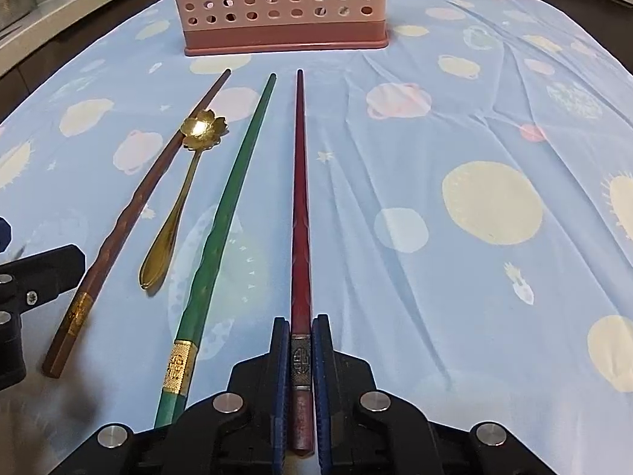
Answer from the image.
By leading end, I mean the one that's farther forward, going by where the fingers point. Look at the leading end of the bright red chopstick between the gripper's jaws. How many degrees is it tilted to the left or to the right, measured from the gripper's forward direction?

Left by 1 deg.

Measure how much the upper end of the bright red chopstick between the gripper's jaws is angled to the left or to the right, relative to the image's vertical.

0 deg.

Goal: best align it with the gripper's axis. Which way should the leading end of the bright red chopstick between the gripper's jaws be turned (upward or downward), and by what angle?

Turn it down by 33 deg.

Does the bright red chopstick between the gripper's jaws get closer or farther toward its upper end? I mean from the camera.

Farther.

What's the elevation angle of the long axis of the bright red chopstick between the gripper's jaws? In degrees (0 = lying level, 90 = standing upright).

3 deg.

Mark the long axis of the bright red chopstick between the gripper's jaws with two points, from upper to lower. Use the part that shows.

[299, 70] and [302, 455]

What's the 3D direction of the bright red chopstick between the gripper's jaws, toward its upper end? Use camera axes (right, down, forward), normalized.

x=-0.03, y=-0.74, z=0.67

